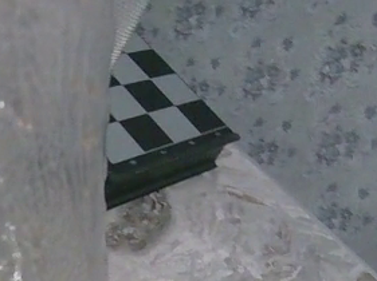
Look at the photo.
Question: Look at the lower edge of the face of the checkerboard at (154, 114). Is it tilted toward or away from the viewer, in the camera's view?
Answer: toward the viewer

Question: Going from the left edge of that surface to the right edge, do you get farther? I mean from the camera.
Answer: yes

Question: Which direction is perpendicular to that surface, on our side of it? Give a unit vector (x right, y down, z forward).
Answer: (0.47, -0.70, -0.53)

